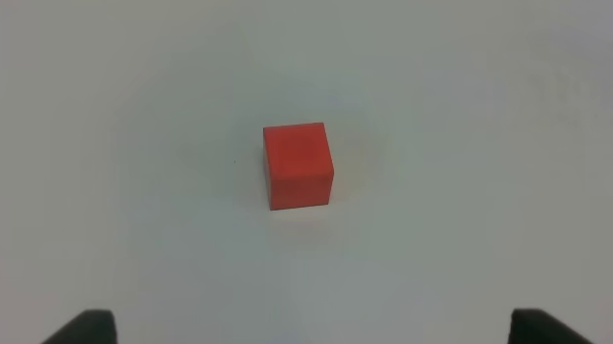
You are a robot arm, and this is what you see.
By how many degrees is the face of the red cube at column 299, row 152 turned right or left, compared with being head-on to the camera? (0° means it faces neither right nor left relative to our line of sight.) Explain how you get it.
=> Normal (right, down, forward): x=0.00, y=-0.42, z=-0.91
Result: left by 1 deg
